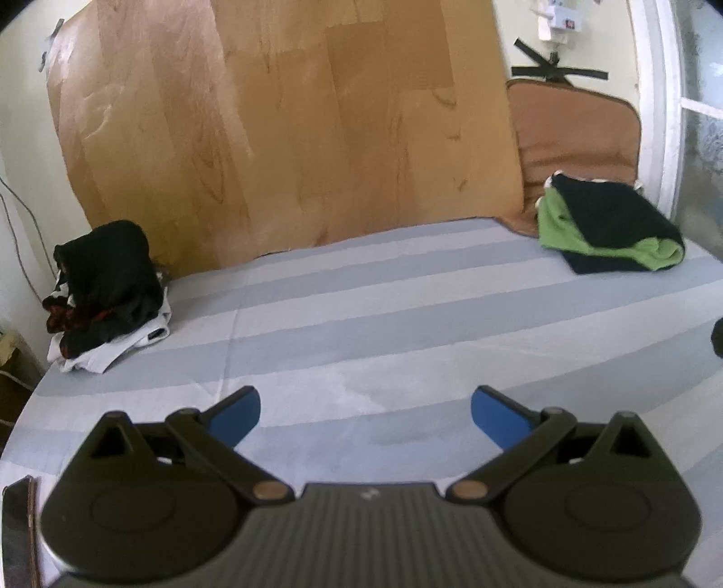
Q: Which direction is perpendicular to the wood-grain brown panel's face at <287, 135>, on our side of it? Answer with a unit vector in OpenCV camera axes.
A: [0.09, 0.53, -0.84]
